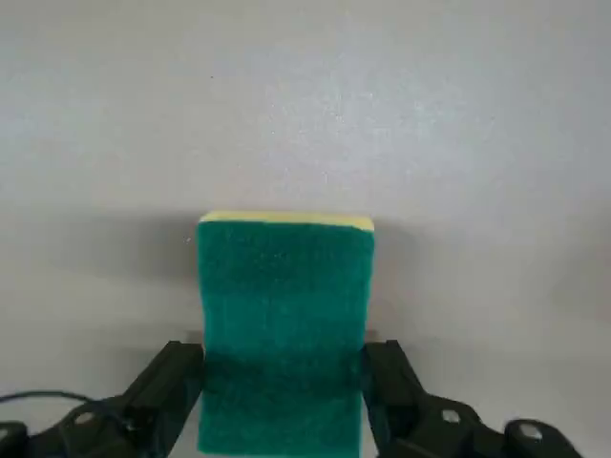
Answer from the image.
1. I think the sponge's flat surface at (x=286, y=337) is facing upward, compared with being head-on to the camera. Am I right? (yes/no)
no
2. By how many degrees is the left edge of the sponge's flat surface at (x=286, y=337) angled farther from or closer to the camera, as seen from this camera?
farther by 4°
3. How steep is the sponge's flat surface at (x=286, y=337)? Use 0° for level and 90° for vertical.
1°
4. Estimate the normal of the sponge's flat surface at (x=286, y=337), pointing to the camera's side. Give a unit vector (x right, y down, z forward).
(-0.02, 0.12, -0.99)
